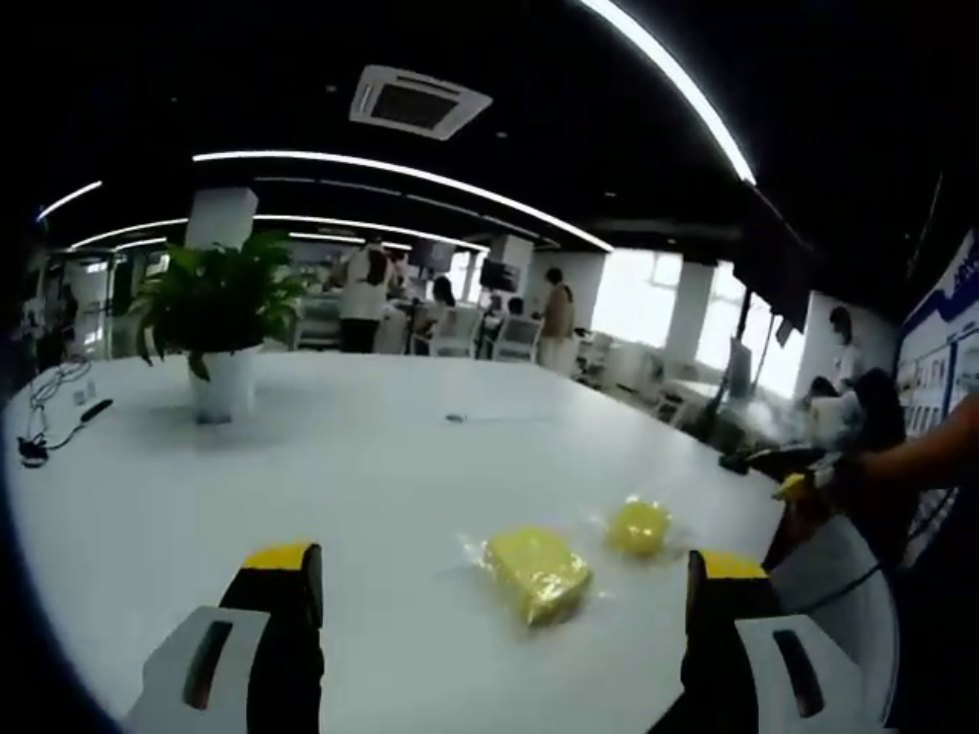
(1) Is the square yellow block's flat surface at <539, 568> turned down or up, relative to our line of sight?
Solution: Up
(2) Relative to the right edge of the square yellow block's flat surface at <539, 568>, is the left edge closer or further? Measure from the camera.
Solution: Closer
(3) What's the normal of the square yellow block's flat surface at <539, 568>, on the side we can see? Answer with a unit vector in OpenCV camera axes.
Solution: (0.20, -0.96, -0.20)
